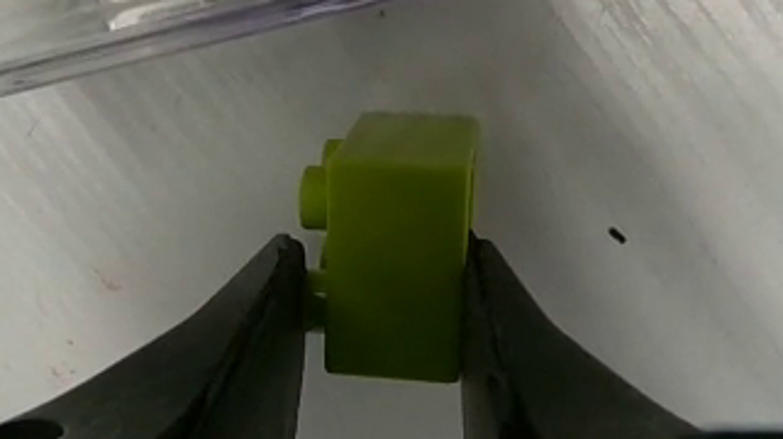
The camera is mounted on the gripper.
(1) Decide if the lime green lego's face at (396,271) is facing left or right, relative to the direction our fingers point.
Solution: left
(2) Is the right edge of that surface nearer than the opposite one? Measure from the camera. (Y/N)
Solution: Y
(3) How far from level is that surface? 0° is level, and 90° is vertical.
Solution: 4 degrees
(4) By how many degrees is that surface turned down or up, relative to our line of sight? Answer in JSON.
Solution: {"direction": "down", "degrees": 21}
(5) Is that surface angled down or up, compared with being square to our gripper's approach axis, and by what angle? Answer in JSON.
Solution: {"direction": "up", "degrees": 37}
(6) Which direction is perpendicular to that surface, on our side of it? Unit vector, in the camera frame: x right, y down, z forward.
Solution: x=-0.17, y=0.30, z=-0.94
